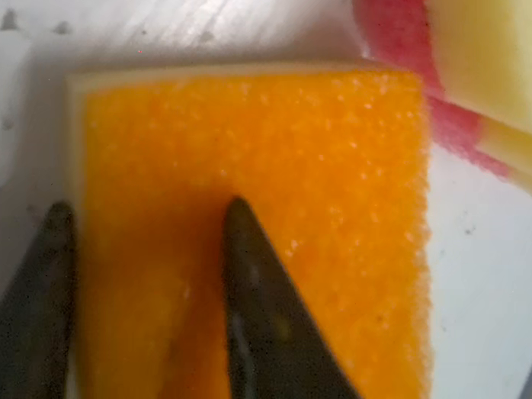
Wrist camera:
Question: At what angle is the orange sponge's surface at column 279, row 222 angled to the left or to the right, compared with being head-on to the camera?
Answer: 31 degrees right

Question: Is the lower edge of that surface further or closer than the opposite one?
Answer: Further

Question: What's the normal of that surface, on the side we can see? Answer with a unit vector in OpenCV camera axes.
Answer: [0.46, 0.37, -0.81]

